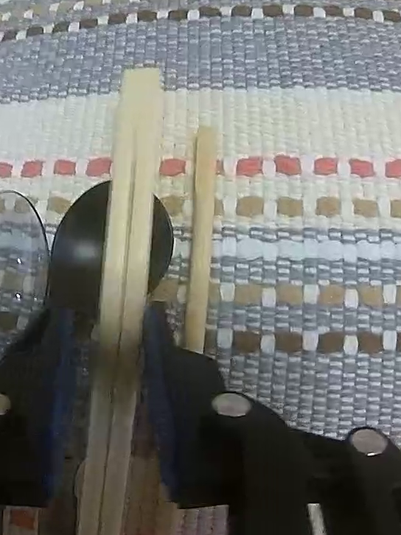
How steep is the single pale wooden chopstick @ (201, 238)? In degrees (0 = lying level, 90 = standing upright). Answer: 2°
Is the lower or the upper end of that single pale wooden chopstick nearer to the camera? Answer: the lower end
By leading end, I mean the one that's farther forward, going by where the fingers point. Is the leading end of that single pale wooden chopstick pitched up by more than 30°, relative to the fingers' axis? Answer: yes
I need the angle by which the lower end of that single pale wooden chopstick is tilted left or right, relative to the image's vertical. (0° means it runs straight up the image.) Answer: 4° left
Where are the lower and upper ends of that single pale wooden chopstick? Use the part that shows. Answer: (192, 350) and (206, 125)
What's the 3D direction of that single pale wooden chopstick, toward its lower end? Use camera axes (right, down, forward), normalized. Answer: x=-0.07, y=0.97, z=-0.25
